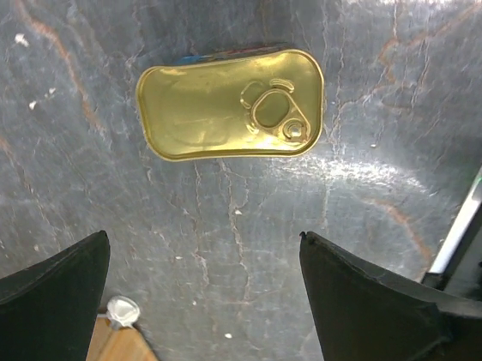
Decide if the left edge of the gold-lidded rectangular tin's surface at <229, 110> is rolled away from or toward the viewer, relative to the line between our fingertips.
Away.

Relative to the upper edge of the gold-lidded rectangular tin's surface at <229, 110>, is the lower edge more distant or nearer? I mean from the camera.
More distant.

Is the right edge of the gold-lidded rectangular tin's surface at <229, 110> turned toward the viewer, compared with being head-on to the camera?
Yes.

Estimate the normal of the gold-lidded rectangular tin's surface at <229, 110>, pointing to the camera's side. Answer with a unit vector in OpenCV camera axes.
(-0.12, 0.45, -0.89)

